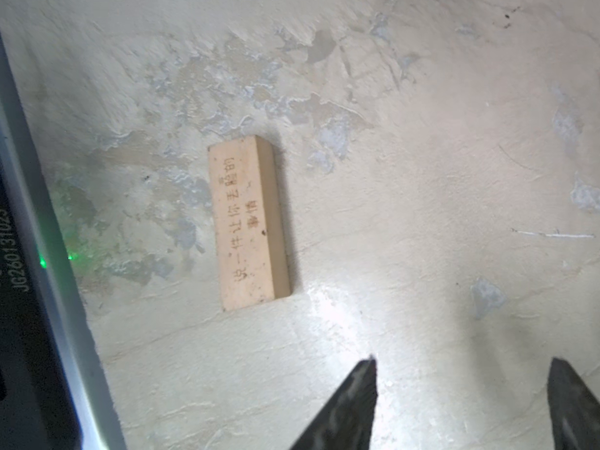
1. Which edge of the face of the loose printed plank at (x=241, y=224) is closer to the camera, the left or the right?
right
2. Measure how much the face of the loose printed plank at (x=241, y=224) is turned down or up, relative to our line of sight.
8° up
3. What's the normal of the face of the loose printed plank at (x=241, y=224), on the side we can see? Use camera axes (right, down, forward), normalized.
[-0.46, -0.10, -0.88]
